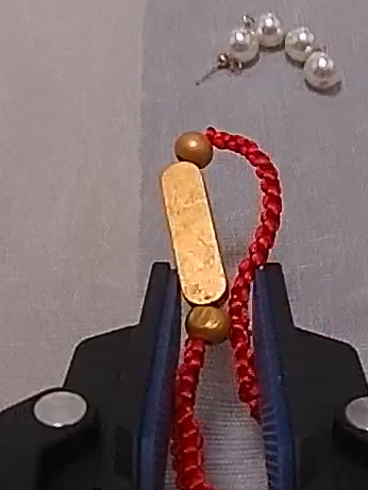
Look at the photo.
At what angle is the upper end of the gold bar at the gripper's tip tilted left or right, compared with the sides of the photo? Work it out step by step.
Ends: upper (179, 161); lower (207, 305)
Result: 11° left
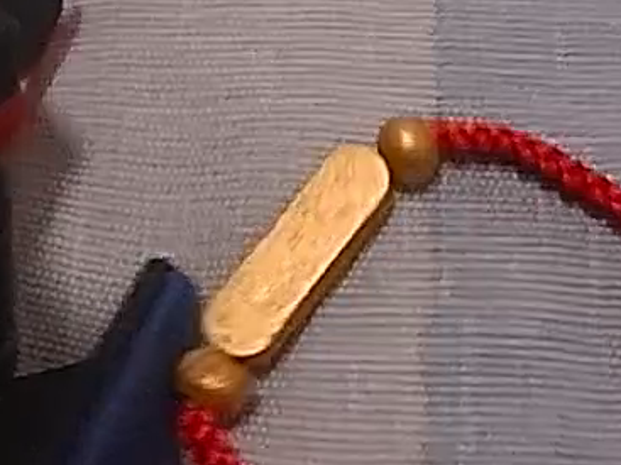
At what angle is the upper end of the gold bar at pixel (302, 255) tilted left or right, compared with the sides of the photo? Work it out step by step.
Ends: upper (382, 155); lower (222, 354)
Result: 39° right
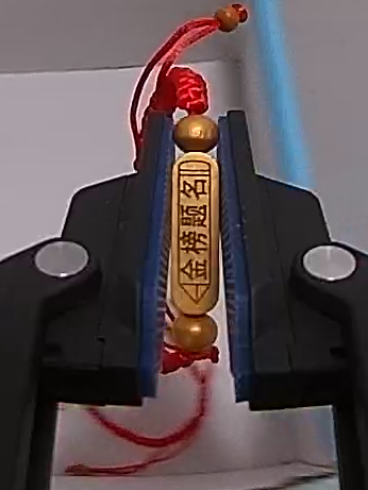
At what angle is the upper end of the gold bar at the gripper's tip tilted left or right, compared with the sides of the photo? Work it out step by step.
Ends: upper (197, 152); lower (193, 316)
Result: 1° right
